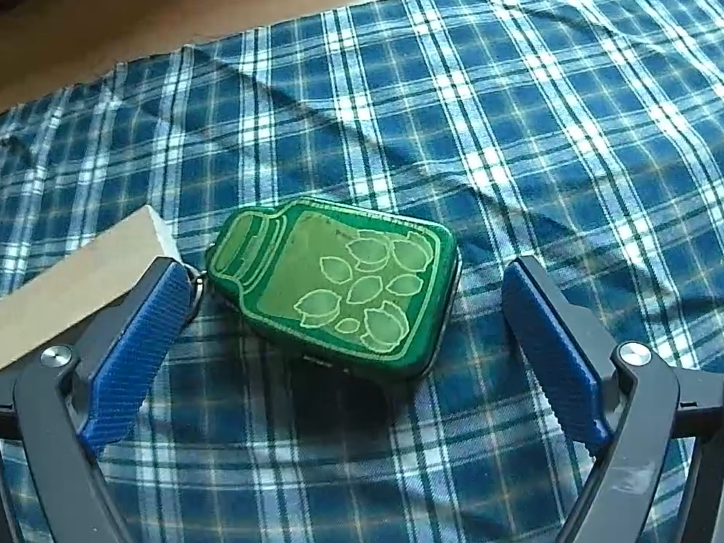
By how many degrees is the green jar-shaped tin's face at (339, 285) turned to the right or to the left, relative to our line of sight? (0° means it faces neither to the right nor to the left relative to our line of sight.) 12 deg to the left
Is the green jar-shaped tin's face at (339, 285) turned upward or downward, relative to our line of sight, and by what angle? 18 deg upward
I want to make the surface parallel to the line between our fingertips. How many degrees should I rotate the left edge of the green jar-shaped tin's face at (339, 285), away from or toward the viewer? Turn it 11 deg toward the viewer
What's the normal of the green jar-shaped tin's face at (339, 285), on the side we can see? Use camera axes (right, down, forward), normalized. (-0.16, -0.34, -0.93)
